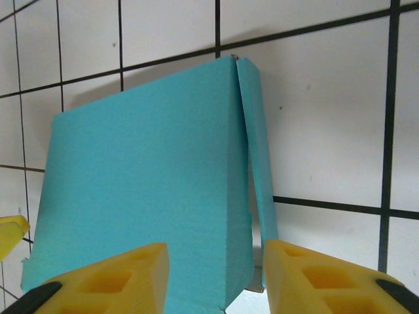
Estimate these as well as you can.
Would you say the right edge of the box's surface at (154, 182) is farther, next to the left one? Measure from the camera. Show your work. Normal (right, down, forward): [-0.53, -0.17, -0.83]
Result: Nope.
